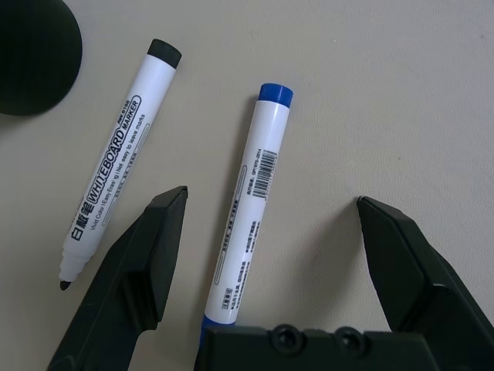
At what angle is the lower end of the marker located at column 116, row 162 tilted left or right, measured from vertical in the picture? 24 degrees left
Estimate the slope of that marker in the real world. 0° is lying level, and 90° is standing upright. 0 degrees
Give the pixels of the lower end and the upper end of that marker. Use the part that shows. column 61, row 289 and column 168, row 44
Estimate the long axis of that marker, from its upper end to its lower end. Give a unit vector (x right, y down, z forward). [-0.43, 0.90, 0.05]
